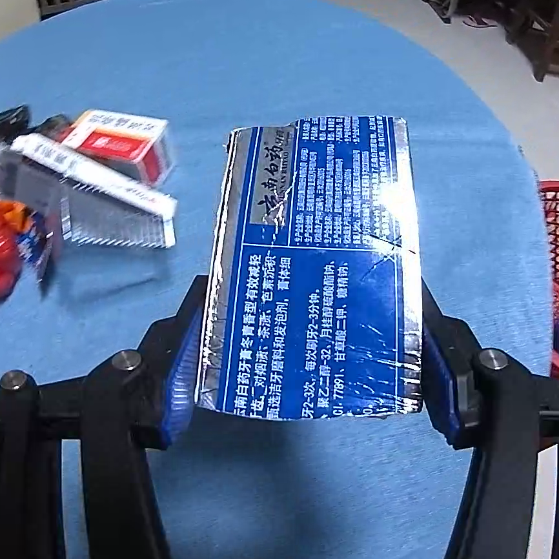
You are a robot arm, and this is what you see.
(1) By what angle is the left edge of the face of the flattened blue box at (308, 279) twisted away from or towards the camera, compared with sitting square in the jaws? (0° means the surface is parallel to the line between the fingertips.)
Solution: away from the camera by 6°
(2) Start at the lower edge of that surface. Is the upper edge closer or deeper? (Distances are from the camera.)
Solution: deeper
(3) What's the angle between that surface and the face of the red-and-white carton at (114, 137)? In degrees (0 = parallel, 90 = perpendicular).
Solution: 16°
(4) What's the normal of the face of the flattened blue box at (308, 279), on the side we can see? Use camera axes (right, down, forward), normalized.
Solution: x=-0.14, y=-0.31, z=-0.94
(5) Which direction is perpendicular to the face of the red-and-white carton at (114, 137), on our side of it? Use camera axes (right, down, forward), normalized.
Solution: x=0.05, y=-0.51, z=-0.86
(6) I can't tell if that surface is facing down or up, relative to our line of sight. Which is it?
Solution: up
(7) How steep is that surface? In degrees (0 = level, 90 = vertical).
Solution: 4°
